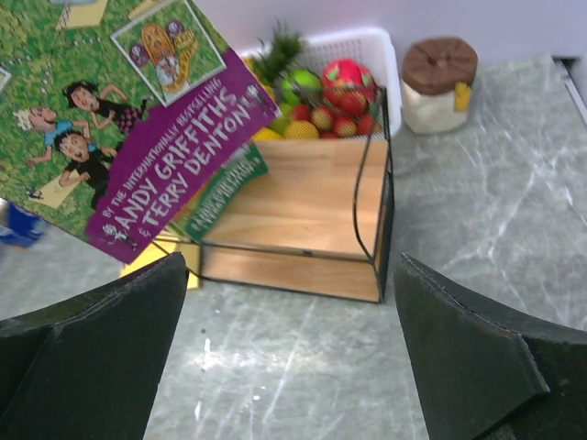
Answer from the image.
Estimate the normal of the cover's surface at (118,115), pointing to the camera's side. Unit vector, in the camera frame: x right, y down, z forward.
(0.42, 0.52, -0.75)
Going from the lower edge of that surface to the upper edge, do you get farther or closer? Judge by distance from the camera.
closer
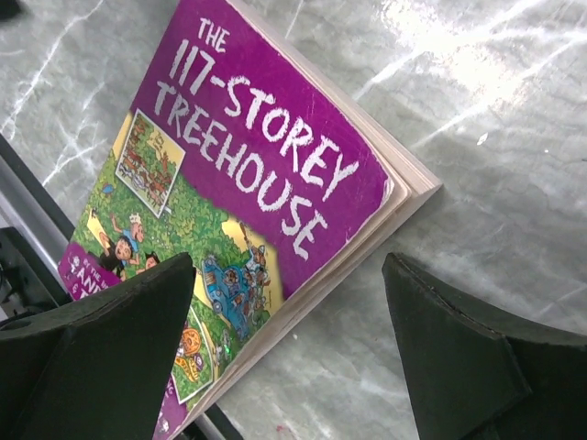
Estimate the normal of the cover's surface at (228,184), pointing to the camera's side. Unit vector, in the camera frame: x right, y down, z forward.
(-0.56, 0.12, -0.82)
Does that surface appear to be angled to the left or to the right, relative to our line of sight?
to the left
